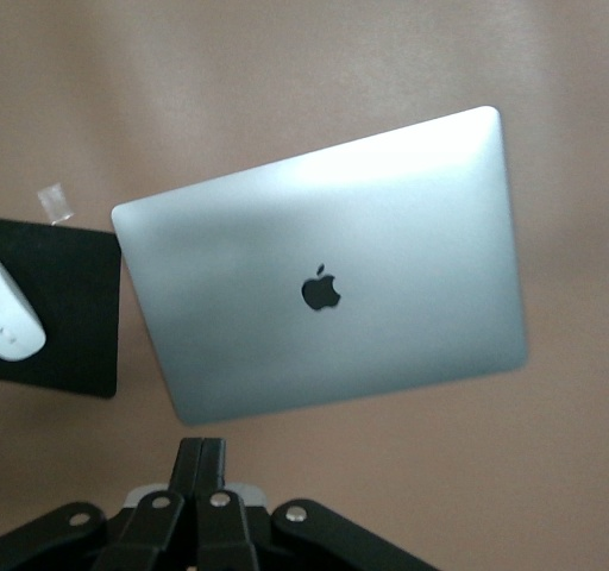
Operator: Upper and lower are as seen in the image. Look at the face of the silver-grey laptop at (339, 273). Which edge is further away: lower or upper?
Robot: The lower edge.
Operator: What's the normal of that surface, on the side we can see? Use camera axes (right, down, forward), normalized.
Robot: x=0.03, y=0.27, z=-0.96
